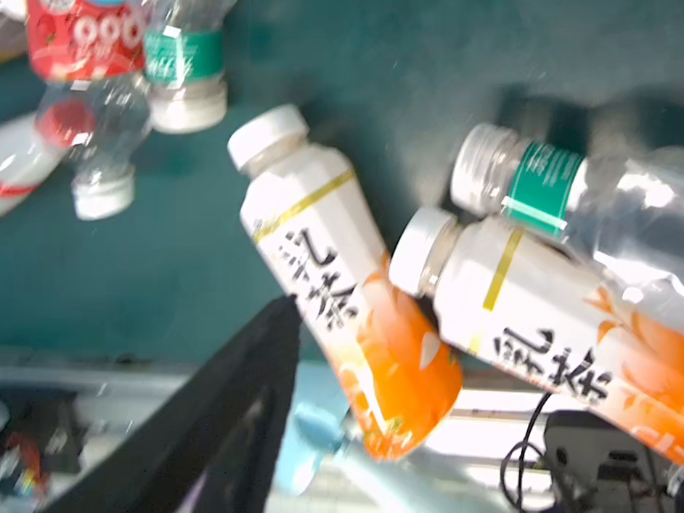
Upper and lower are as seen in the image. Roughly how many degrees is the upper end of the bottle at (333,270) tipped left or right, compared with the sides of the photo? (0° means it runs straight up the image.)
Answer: Left by 28°.
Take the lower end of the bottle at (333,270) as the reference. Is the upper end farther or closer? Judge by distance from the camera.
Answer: Closer.
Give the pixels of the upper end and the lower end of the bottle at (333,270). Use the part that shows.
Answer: (253,118) and (423,440)
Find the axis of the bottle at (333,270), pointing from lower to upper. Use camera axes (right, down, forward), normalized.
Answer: [-0.52, -0.84, -0.13]
